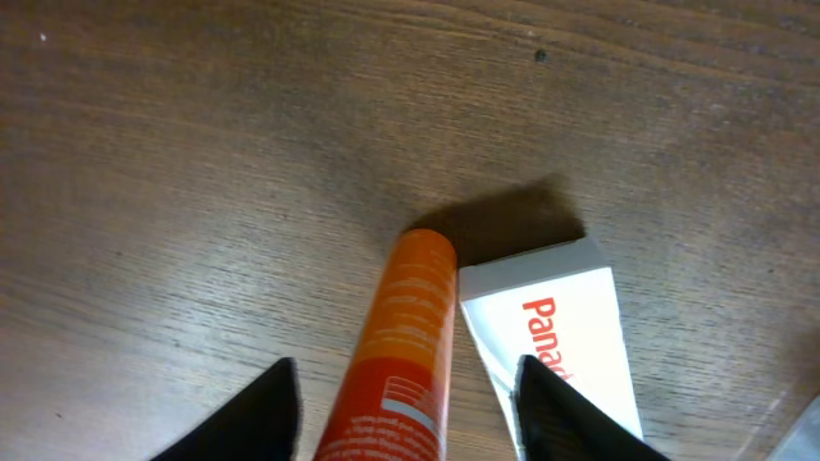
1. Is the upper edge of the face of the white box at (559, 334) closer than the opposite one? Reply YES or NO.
YES
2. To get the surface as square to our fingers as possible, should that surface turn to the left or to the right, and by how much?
turn it 6° to the right
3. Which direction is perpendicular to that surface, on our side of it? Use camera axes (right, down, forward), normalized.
[-0.12, 0.39, -0.91]
